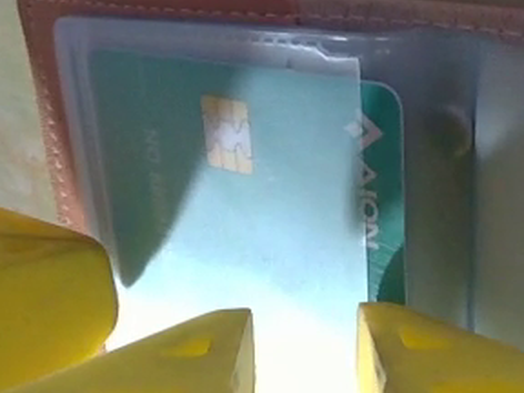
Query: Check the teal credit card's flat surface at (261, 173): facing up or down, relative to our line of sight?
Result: down
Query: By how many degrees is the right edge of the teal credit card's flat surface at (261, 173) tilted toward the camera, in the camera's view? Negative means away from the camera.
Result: 40
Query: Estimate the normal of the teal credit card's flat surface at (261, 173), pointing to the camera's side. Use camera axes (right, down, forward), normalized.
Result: [-0.60, 0.41, -0.69]
